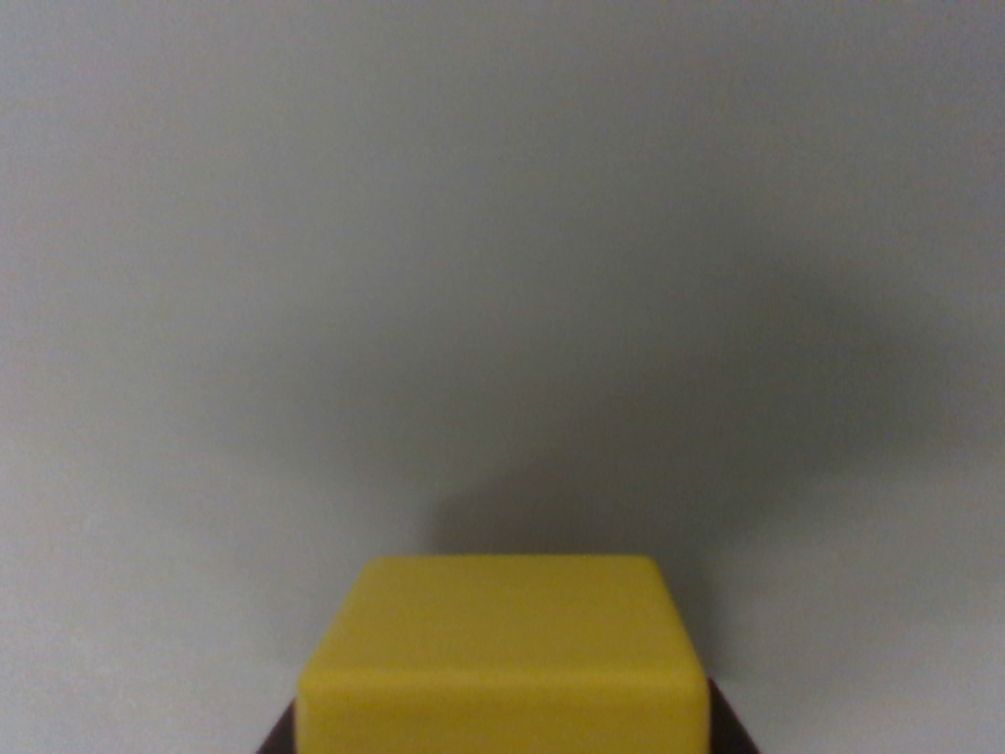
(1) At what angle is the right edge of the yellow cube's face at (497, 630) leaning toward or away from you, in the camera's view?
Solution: 2° toward me
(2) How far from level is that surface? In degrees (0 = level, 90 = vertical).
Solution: 89°
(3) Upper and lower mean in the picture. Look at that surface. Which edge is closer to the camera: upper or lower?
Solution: the lower edge
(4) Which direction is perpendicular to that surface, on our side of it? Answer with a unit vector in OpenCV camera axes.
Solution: (-0.01, -0.99, -0.13)
